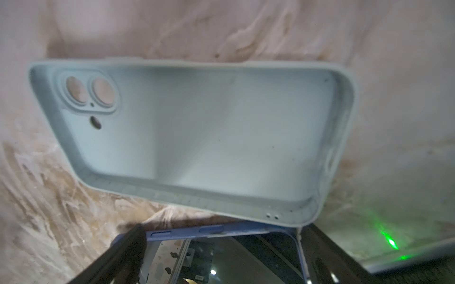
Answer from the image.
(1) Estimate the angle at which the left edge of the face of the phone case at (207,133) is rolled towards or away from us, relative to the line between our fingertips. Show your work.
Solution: Normal (right, down, forward): x=-0.19, y=0.42, z=-0.89
Line between the fingertips: x=1.00, y=0.00, z=0.03
Result: away from us by 13°
